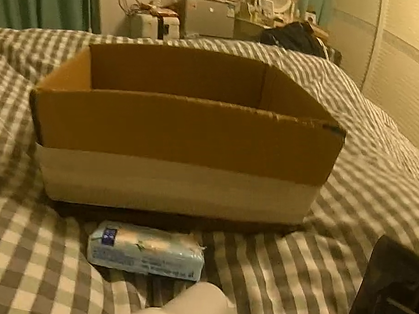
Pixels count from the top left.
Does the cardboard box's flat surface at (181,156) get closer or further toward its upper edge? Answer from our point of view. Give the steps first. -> Normal (right, down, forward): x=0.14, y=0.49, z=-0.86
Result: closer
